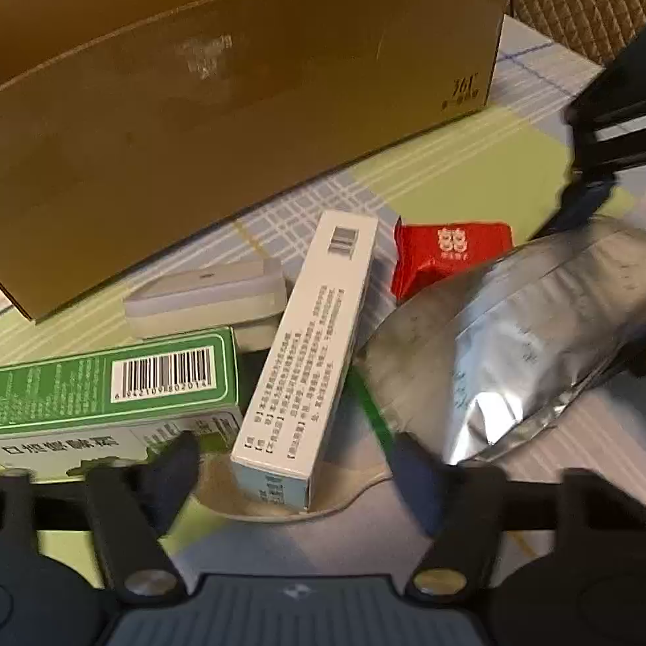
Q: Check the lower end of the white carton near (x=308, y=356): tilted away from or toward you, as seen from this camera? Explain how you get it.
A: Ends: lower (x=259, y=499); upper (x=356, y=211)
Axis, upper to lower (right, down, forward): [-0.25, 0.74, -0.62]
Result: Toward me
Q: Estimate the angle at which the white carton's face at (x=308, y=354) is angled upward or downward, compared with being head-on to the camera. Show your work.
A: Normal (right, down, forward): [0.06, -0.63, -0.77]
Result: Upward by 35°
